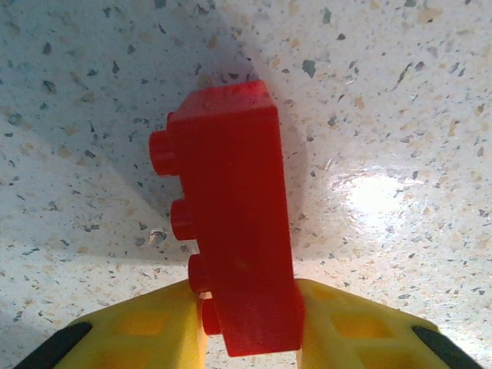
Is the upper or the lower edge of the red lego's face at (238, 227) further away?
lower
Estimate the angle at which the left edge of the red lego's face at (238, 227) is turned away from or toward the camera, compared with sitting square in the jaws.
0°
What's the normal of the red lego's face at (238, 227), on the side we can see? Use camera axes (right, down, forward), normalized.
(-0.02, 0.41, -0.91)
